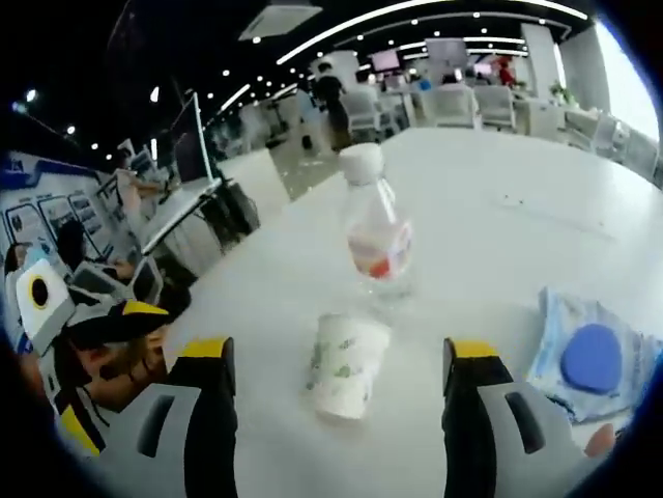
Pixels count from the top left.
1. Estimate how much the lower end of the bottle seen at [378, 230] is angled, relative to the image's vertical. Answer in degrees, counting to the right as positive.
11
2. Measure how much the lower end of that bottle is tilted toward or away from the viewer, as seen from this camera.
Away by 32°.
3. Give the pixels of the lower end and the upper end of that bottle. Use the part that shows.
[392, 317] and [359, 145]
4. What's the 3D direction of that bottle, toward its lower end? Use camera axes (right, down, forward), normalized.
[0.27, 0.84, 0.48]
